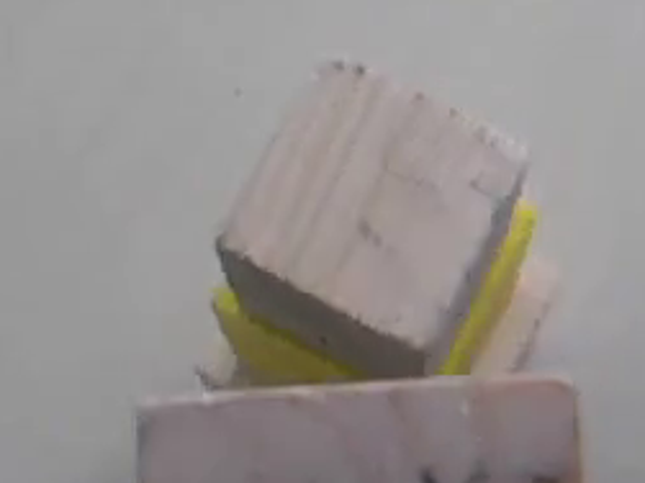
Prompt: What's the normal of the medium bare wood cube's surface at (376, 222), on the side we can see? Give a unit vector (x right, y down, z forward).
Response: x=-0.04, y=-0.29, z=-0.96

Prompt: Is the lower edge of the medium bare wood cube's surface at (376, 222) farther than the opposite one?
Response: No

